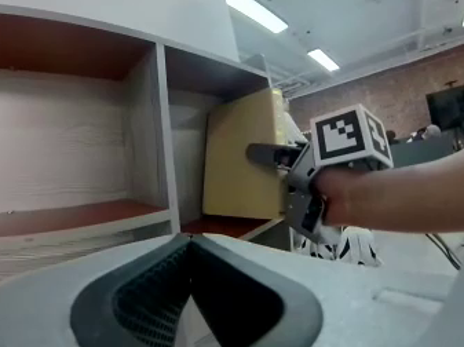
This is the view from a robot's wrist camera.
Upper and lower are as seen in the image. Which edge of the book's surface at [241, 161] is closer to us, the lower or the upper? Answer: Lower
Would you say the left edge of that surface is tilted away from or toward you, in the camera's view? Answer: Away
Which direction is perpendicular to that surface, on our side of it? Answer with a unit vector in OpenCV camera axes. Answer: [-0.62, -0.11, -0.78]
